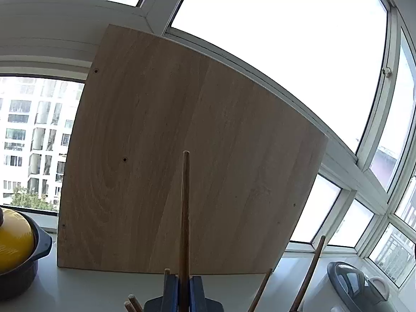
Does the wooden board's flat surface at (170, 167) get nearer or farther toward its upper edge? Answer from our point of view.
Nearer
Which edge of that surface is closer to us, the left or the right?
Left
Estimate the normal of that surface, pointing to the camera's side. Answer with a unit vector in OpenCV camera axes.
(0.46, 0.17, -0.87)
